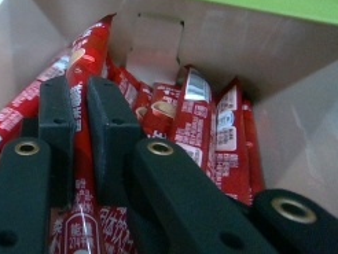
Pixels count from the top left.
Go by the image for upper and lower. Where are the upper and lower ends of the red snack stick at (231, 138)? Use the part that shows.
(229, 79) and (233, 201)

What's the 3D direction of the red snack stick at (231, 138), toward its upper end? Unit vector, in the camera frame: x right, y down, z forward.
(0.14, -0.63, 0.76)

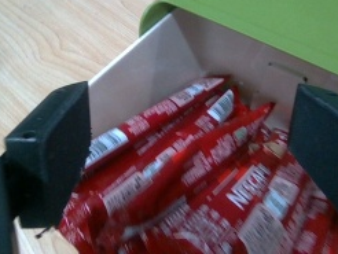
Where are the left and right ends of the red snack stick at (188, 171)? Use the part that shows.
(98, 242) and (273, 104)

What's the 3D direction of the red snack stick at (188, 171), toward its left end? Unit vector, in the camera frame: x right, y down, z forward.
(-0.63, 0.36, -0.68)

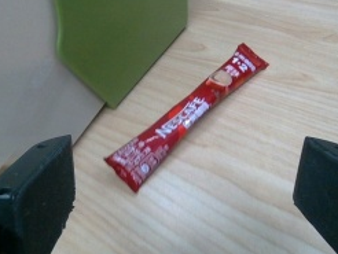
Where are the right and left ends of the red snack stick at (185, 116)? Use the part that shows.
(256, 51) and (119, 176)

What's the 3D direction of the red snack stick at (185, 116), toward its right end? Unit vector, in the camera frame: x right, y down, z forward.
(0.66, -0.60, 0.46)

